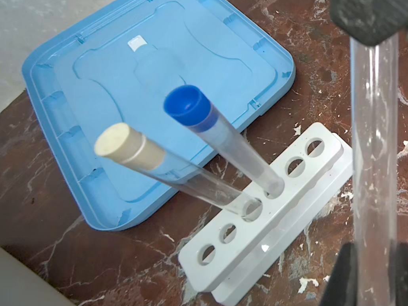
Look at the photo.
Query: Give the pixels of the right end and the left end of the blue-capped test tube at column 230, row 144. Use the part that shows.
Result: column 281, row 192 and column 173, row 90
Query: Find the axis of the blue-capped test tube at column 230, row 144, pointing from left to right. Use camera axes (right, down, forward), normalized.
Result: x=0.50, y=0.43, z=0.75
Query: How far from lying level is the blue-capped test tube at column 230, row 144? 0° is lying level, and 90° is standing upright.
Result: 87°
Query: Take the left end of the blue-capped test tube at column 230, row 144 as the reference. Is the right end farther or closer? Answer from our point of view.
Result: farther
